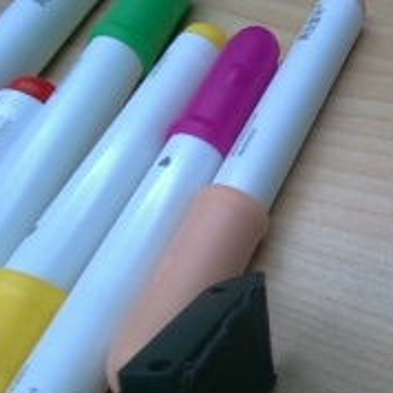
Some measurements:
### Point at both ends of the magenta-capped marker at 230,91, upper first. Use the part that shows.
266,29 and 194,151

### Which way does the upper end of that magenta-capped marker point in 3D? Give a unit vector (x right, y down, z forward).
[0.42, -0.79, 0.45]

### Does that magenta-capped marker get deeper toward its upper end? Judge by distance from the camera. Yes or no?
yes

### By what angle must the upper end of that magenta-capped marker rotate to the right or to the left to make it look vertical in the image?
turn it to the left by 31°

